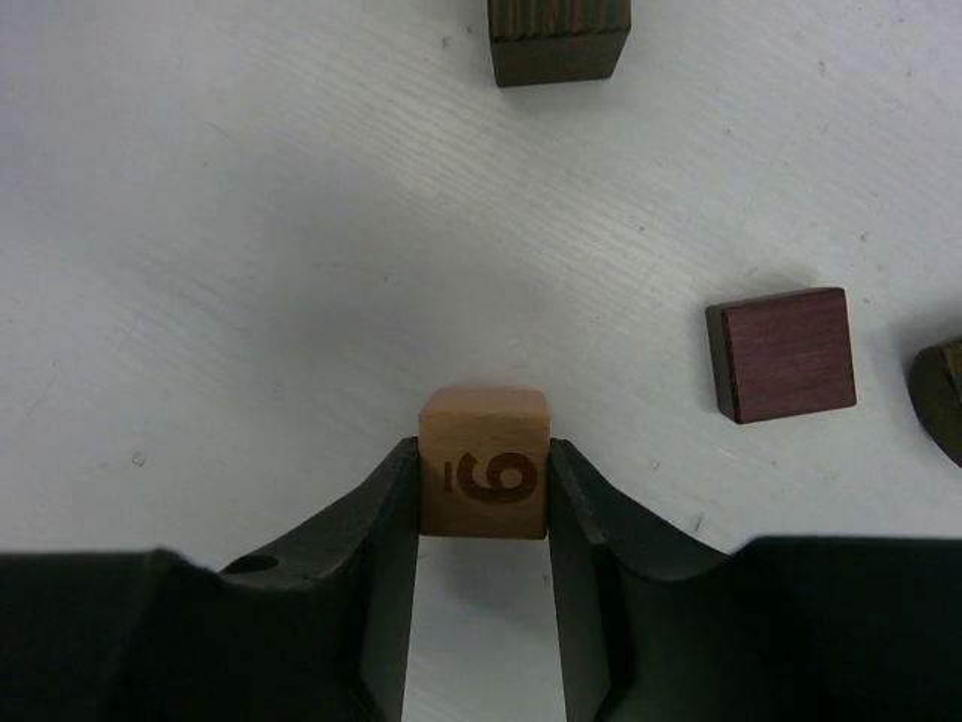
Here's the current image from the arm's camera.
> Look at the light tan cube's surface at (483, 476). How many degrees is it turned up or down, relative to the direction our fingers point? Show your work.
Normal (right, down, forward): x=-0.06, y=0.10, z=-0.99
Fingers: x=0.01, y=-0.76, z=0.65
Result: up by 44°
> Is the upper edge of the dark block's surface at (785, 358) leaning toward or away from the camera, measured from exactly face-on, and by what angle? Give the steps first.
Normal (right, down, forward): x=-0.06, y=0.07, z=-1.00
Result: toward by 4°
